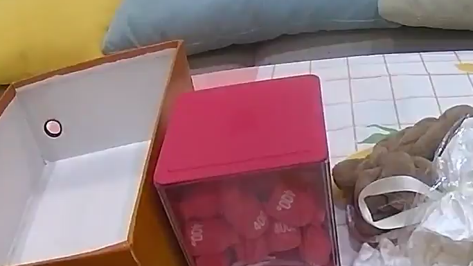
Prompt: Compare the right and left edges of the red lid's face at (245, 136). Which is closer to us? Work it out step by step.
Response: Normal (right, down, forward): x=-0.20, y=-0.81, z=-0.56
Result: Right.

